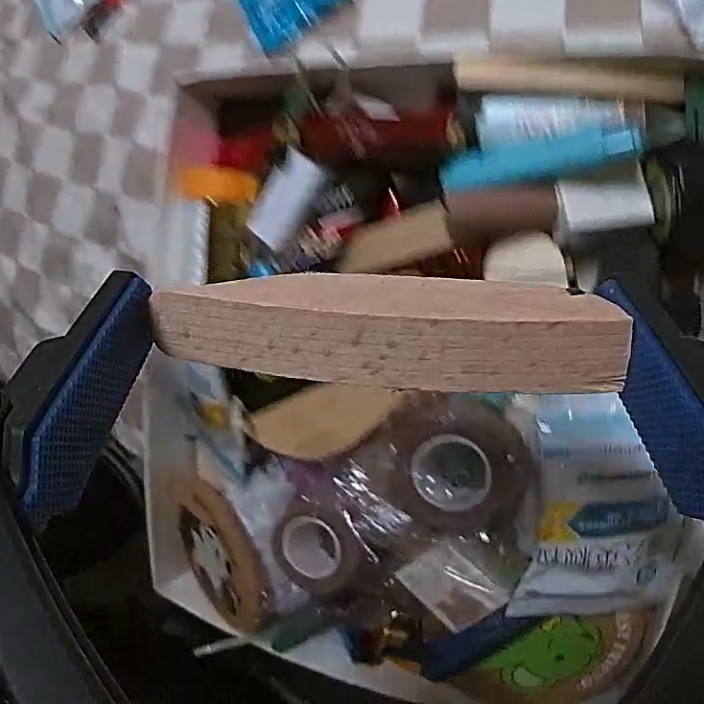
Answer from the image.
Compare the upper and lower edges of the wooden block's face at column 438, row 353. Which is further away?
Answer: Lower
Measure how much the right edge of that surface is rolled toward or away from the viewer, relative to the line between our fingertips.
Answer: 8 deg toward
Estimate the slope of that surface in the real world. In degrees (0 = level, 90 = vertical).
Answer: 28 deg
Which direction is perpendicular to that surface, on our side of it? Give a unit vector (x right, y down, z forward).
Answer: x=-0.18, y=0.45, z=-0.88
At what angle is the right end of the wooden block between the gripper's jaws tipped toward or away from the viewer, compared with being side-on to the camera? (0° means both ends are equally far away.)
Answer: 7 deg toward
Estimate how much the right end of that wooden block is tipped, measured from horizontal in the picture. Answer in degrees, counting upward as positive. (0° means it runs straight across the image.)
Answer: -3
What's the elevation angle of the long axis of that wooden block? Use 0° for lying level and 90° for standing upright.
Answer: 18 deg
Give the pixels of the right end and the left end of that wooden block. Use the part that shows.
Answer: column 630, row 335 and column 149, row 311
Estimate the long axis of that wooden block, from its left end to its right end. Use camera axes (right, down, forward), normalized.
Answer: x=0.98, y=0.07, z=-0.16
